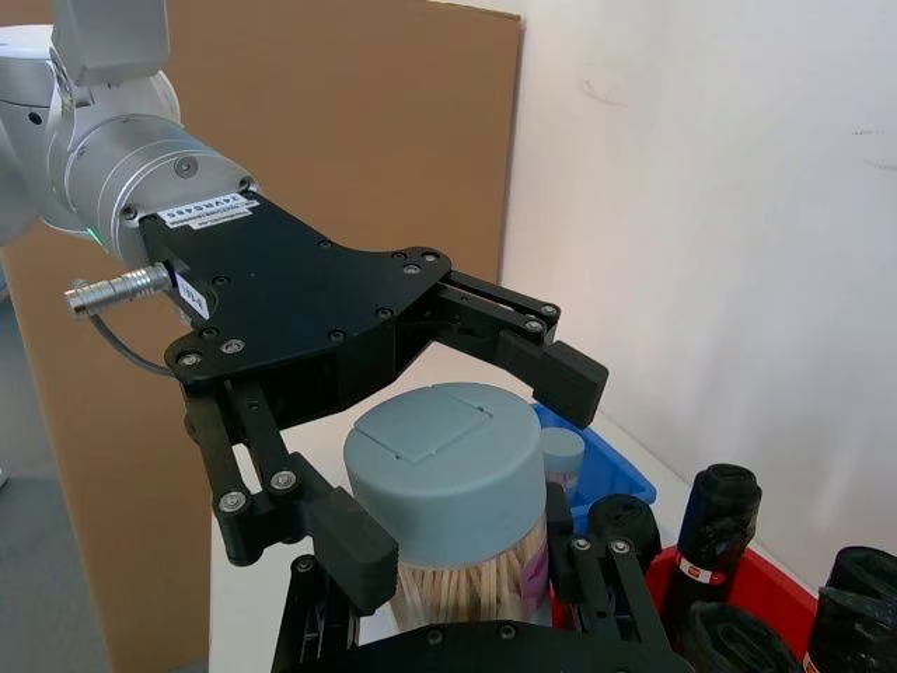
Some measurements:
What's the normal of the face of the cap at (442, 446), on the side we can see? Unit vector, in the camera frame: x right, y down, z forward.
(-0.03, -0.86, -0.51)
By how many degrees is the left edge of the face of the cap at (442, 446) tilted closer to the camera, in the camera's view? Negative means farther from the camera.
-3
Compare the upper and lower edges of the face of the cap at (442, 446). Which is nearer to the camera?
lower
